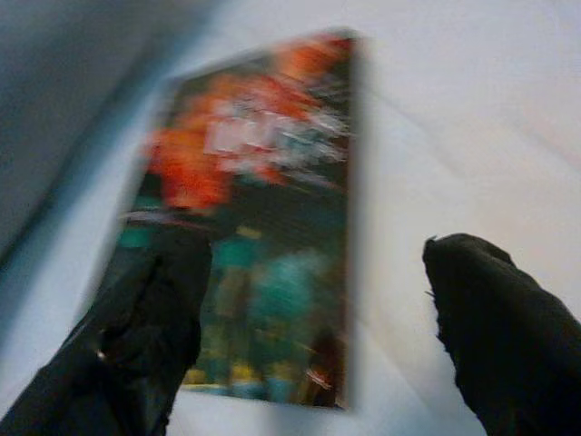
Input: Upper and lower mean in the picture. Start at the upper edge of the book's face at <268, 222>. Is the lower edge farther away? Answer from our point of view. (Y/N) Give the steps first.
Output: Normal (right, down, forward): [-0.36, -0.46, -0.81]
Result: N
